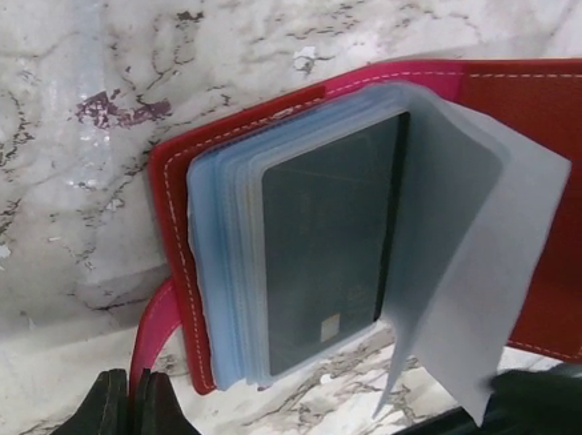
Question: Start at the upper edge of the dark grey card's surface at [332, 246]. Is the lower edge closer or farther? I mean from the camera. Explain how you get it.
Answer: Normal (right, down, forward): (0.59, 0.41, -0.69)
Result: Farther

